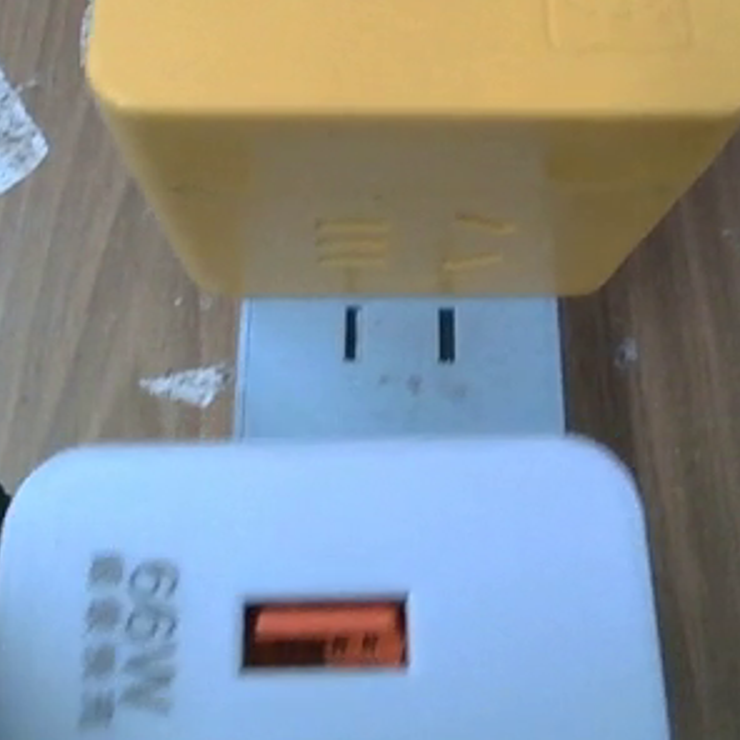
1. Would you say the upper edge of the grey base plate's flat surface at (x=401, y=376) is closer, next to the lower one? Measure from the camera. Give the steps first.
Normal (right, down, forward): (0.02, -0.20, -0.98)
Result: no
